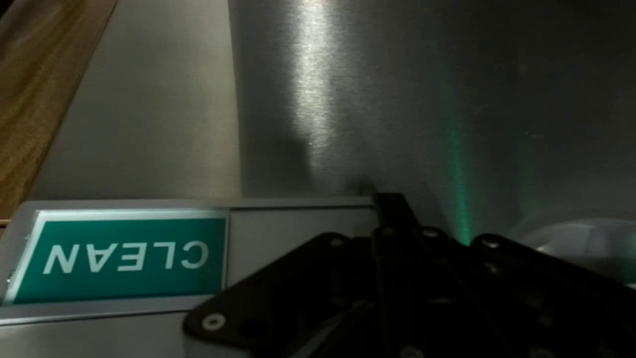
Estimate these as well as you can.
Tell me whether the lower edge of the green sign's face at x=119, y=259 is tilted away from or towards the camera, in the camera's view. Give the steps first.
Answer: Normal (right, down, forward): [0.13, -0.62, -0.77]
Result: Towards the camera
